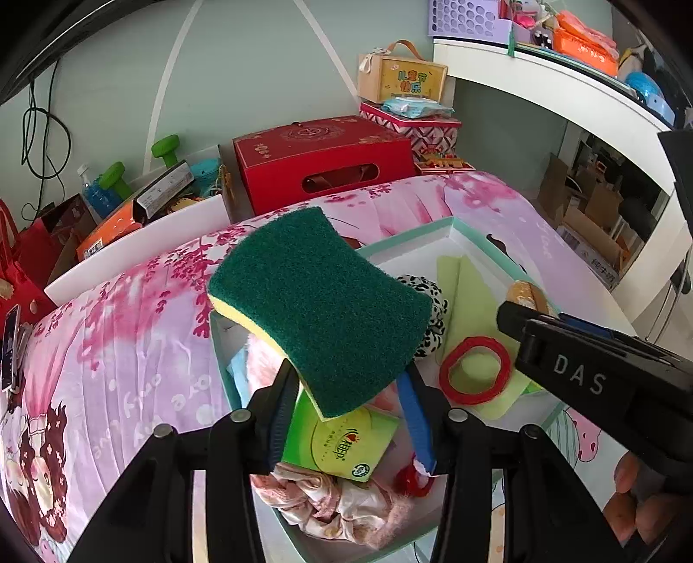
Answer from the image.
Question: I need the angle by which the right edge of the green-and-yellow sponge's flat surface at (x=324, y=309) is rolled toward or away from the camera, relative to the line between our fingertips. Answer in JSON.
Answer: {"direction": "away", "degrees": 8}

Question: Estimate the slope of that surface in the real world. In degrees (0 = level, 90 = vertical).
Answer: 18°.

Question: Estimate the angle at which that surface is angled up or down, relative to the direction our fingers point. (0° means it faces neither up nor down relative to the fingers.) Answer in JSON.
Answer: {"direction": "up", "degrees": 39}

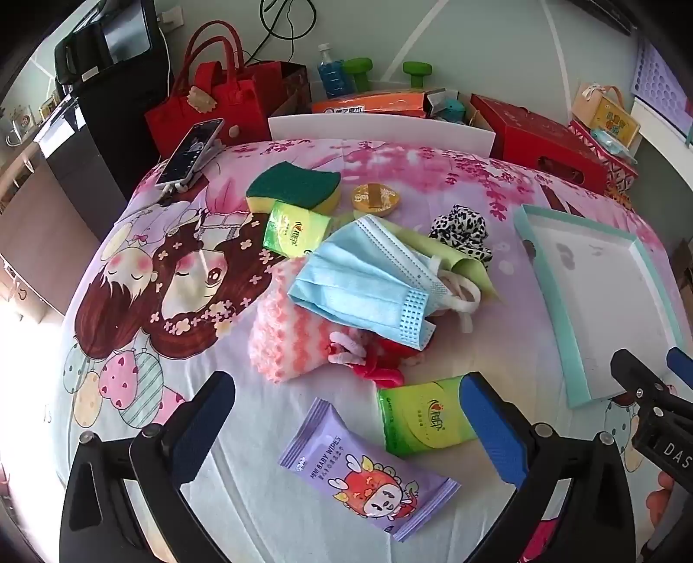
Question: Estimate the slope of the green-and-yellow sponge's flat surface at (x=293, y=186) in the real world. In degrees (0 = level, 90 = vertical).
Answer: 1°.

